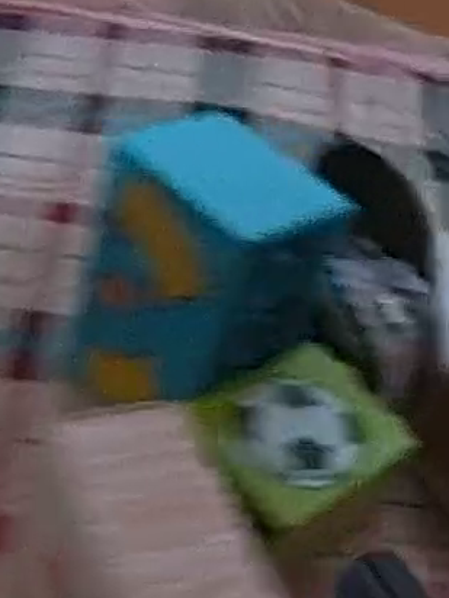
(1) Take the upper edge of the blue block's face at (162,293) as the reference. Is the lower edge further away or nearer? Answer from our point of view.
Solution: Further away.
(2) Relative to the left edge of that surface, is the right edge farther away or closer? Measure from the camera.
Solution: Closer.
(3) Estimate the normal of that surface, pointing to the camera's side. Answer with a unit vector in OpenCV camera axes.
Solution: x=-0.66, y=0.27, z=-0.70
